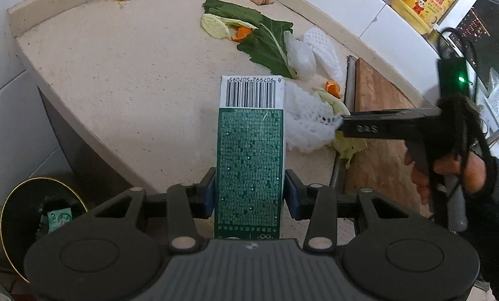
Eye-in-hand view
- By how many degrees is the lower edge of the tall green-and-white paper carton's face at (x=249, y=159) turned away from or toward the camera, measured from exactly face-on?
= 3° away.
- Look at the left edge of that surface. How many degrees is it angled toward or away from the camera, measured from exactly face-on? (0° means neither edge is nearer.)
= 3° away.
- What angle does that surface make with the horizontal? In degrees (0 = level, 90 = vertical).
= 42°.
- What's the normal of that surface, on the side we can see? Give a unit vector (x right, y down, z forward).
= (-0.05, 0.02, -1.00)
